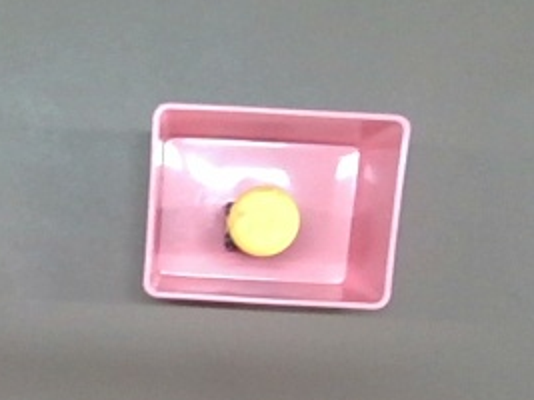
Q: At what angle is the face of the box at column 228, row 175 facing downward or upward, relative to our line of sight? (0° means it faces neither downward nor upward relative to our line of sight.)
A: Up by 4°.
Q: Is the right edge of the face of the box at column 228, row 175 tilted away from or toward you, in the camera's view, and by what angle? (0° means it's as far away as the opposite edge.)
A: Away by 7°.
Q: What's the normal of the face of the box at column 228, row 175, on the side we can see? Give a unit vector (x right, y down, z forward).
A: (0.17, -0.04, -0.98)
